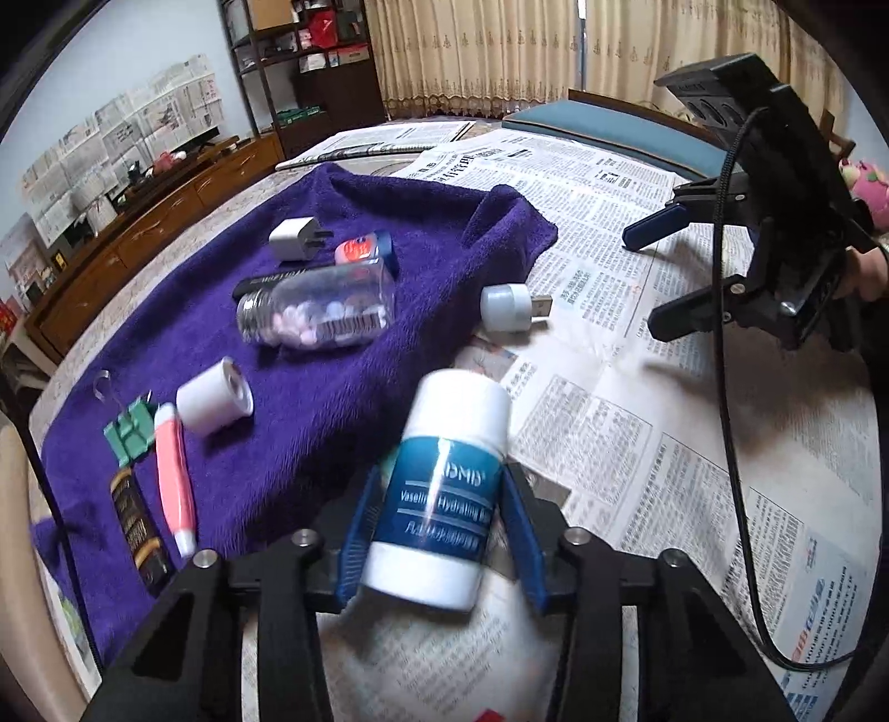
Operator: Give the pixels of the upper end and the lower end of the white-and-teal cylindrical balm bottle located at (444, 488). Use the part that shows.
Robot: (471, 372) and (416, 602)
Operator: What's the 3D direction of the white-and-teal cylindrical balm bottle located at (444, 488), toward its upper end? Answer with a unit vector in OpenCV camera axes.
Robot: [0.21, -0.71, 0.67]
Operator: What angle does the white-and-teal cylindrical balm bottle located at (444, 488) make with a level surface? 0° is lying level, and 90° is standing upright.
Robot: 6°
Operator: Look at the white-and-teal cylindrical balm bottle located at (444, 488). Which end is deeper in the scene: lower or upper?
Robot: upper
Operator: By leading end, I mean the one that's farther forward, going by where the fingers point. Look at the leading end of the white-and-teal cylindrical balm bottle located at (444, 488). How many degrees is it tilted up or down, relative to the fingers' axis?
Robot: up by 36°
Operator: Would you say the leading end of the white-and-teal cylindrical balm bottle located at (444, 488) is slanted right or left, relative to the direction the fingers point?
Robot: right
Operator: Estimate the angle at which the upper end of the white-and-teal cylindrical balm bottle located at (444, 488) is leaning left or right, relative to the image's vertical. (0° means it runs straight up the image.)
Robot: right by 13°
